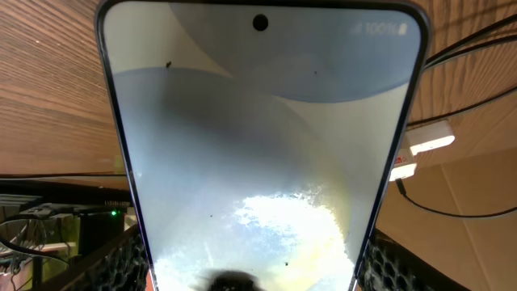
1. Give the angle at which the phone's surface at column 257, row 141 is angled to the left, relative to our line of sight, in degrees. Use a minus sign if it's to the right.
3
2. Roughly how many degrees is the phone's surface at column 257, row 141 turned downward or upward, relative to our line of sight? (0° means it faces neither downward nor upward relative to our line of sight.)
Downward by 24°.
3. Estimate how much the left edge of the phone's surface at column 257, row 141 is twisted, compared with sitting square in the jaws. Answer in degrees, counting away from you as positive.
2
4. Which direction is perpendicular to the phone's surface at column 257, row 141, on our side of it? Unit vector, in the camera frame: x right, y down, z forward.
x=-0.04, y=0.43, z=-0.90
